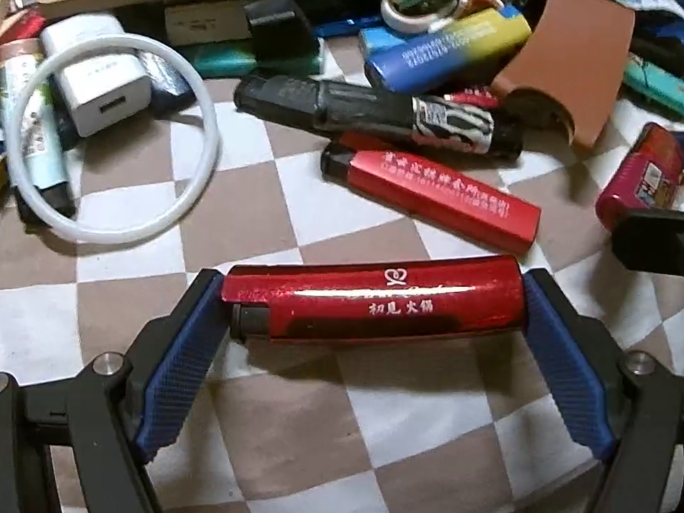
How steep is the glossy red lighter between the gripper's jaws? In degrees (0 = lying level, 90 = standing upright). 7°
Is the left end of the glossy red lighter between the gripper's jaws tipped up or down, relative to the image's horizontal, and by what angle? 3° down
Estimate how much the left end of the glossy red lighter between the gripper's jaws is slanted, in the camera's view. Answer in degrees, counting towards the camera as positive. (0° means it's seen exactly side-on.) 0
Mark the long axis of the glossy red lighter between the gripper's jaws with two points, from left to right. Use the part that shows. (221, 305) and (524, 288)
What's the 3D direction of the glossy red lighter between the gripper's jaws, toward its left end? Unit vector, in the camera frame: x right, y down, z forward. [-1.00, 0.05, 0.06]
